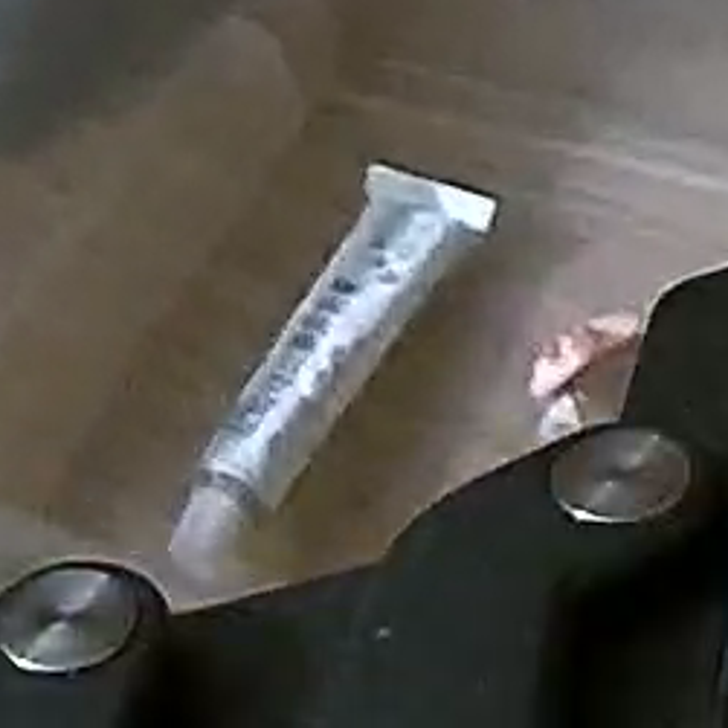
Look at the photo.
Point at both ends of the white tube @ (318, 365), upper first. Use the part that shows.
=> (459, 173) and (181, 557)
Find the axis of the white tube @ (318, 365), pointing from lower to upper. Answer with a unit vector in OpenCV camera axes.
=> [0.51, -0.72, 0.47]
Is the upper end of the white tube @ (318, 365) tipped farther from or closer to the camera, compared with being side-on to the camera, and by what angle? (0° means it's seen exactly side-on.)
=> 28 degrees farther
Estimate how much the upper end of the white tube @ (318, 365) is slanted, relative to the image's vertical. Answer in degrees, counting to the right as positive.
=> 36
